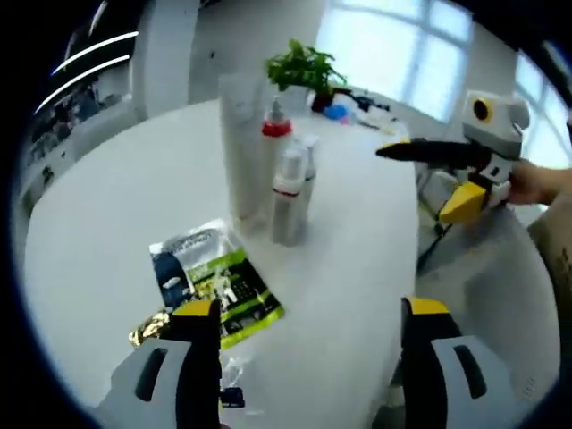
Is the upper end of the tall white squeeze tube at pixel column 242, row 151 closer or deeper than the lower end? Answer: closer
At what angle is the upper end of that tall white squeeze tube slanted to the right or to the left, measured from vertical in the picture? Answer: 1° left
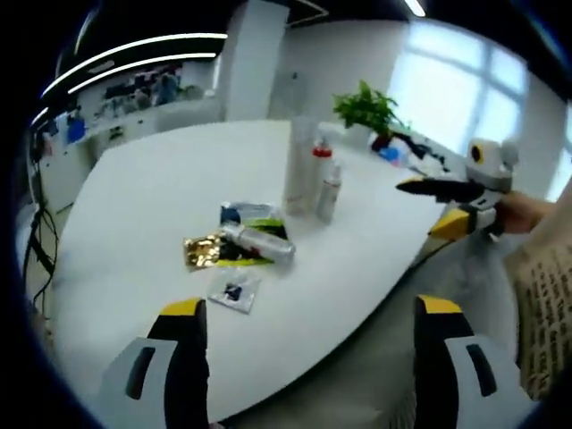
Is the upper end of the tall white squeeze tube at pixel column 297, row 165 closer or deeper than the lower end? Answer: closer
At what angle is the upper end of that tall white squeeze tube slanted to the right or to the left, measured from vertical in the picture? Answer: 8° right
